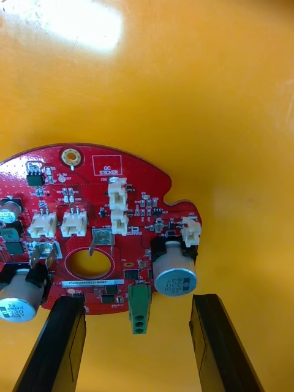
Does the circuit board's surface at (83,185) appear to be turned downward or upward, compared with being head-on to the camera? downward
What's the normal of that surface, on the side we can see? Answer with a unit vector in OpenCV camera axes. (0.07, 0.48, -0.87)
